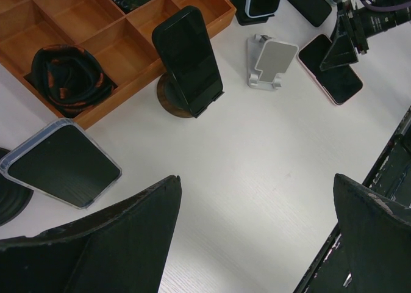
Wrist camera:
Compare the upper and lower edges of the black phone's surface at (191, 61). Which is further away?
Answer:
Lower.
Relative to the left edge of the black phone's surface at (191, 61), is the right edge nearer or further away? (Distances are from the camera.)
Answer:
Further away.
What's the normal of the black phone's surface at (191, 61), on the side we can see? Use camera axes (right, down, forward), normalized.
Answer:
[0.66, 0.49, -0.56]
